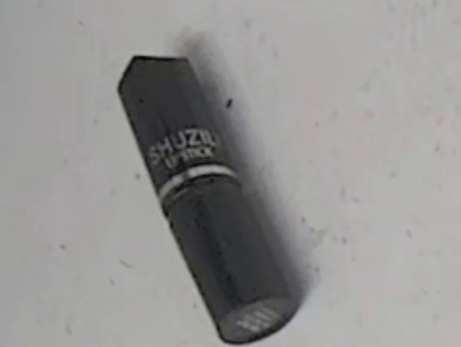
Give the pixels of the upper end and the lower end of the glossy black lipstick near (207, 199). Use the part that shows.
(144, 55) and (268, 336)

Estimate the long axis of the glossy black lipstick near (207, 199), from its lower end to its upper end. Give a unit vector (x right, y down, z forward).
x=-0.36, y=-0.82, z=0.45

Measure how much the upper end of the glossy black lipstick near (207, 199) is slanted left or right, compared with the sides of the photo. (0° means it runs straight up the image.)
24 degrees left

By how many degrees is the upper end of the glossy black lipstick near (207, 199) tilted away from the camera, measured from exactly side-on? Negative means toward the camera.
26

